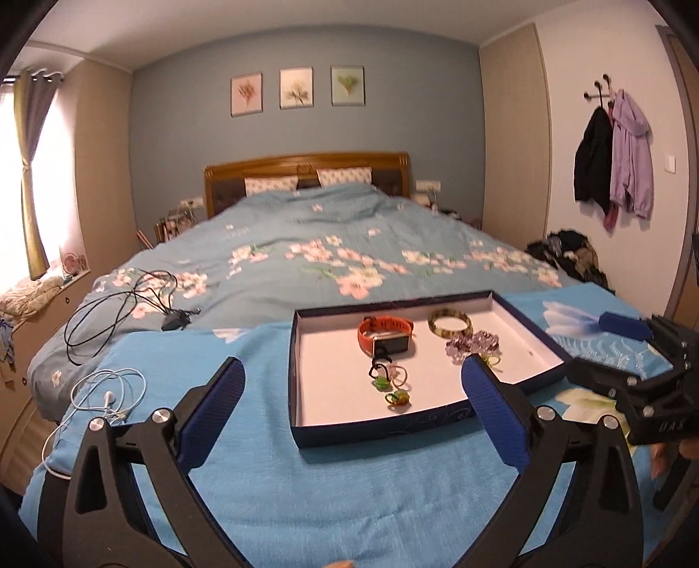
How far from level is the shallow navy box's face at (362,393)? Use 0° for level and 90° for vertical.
0°.
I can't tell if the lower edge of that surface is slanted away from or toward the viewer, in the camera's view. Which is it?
Toward.
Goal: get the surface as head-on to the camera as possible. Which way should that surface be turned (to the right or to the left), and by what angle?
0°.
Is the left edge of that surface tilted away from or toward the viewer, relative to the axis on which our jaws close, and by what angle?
Away by 2°.
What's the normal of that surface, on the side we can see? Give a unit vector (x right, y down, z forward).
(-0.03, -0.91, -0.42)
